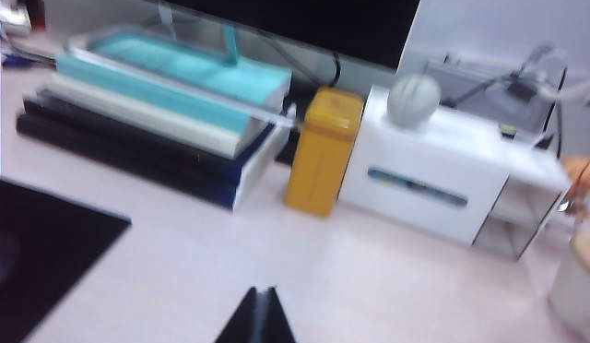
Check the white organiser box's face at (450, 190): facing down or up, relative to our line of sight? Down.
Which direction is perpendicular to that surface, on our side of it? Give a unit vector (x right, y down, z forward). x=-0.25, y=0.50, z=-0.83
